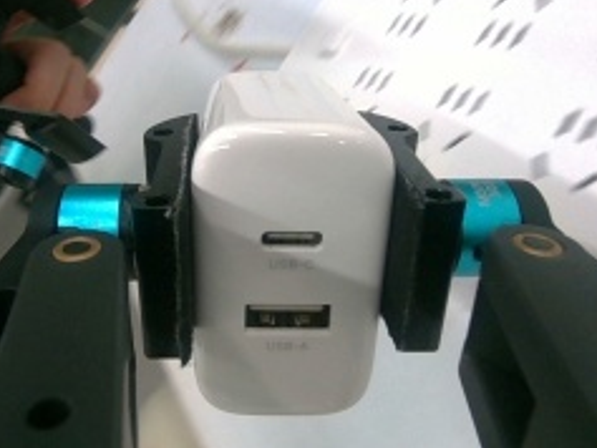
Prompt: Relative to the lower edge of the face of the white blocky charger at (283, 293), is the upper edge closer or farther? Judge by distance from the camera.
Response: closer

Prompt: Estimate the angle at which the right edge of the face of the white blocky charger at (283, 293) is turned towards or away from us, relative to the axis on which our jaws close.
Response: 2 degrees towards

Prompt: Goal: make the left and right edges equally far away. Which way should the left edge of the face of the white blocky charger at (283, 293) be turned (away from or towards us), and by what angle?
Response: turn it 3 degrees away from us

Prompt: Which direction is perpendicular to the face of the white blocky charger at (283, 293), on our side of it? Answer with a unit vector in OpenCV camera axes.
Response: (0.08, 0.35, -0.93)

